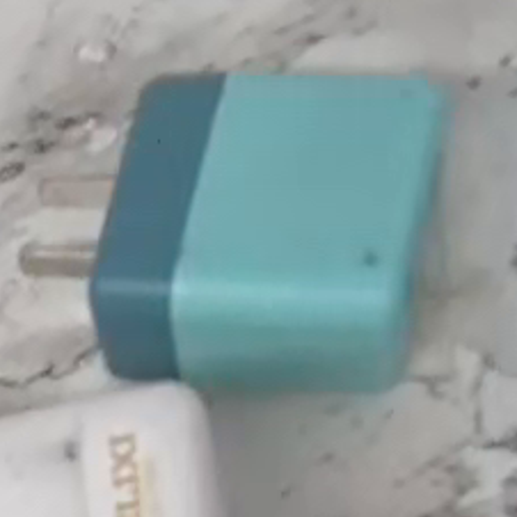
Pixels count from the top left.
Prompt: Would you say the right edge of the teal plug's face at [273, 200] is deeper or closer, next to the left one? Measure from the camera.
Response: Closer.

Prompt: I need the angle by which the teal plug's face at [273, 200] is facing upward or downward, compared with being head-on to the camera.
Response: 36° up.

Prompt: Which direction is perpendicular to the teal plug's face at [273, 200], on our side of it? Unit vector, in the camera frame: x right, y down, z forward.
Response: (-0.12, -0.57, -0.82)

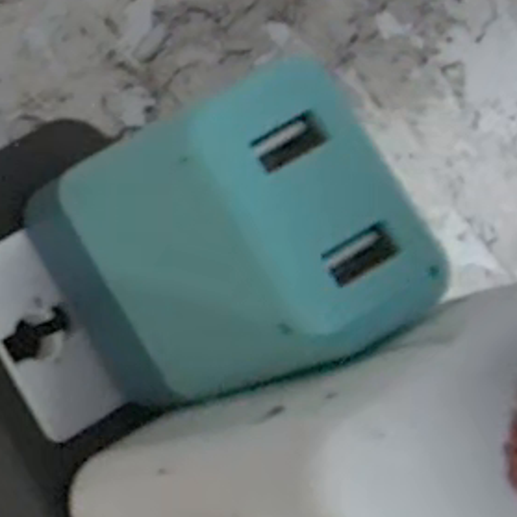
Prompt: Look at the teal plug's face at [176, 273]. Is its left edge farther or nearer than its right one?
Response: Farther.

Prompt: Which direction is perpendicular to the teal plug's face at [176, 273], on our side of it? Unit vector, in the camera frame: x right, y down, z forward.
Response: (-0.61, 0.39, -0.69)

